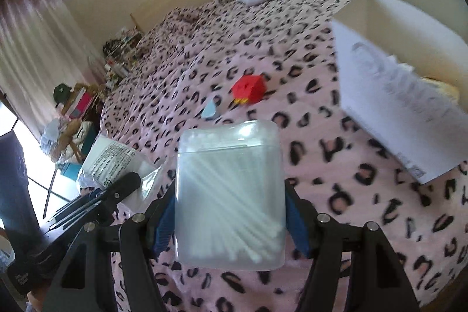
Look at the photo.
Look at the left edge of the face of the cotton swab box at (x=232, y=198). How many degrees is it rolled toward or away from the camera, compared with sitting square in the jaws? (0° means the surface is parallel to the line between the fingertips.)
12° away
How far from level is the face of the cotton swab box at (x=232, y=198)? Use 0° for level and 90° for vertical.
24°
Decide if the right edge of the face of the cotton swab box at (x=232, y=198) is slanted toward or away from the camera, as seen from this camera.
Toward
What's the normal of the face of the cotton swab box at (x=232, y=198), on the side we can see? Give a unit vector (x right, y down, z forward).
(-0.18, -0.15, -0.97)
